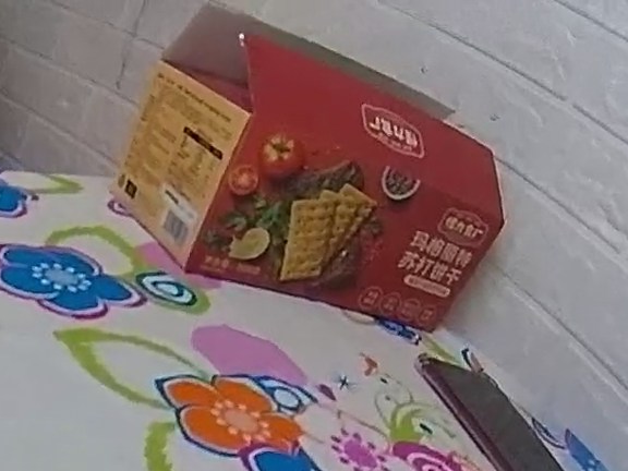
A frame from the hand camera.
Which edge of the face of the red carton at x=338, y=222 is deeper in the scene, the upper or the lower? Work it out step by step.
Normal (right, down, forward): (0.50, 0.46, -0.74)
Result: lower
